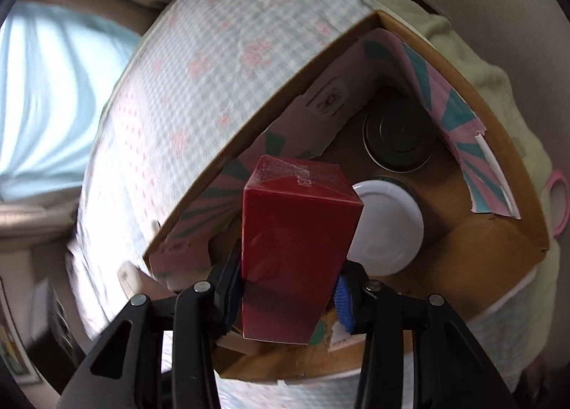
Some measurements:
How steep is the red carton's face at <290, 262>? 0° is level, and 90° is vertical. 30 degrees
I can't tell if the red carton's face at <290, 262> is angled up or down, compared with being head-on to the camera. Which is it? Down
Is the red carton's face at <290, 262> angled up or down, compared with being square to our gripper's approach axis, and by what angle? Down by 6 degrees
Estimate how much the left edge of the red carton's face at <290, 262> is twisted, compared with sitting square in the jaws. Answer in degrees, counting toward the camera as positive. -1
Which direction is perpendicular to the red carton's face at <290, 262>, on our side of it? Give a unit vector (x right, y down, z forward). (-0.02, 0.42, -0.91)
